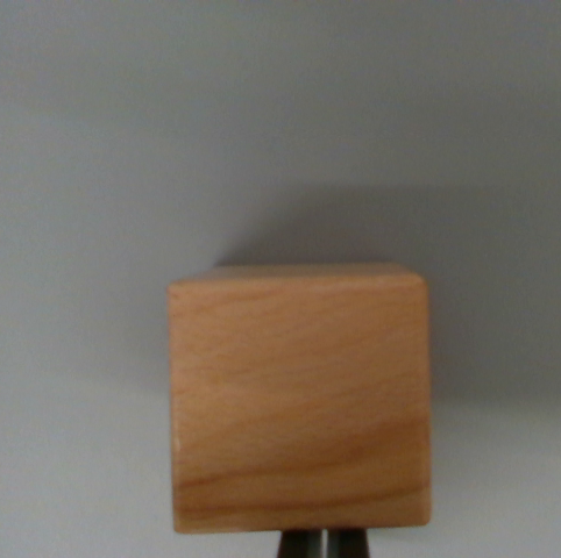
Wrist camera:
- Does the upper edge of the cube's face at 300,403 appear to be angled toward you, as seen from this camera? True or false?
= true
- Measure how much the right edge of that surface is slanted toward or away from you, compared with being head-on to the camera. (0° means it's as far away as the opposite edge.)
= 2° toward me
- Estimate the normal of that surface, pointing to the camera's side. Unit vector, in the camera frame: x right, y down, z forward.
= x=-0.06, y=0.08, z=-0.99
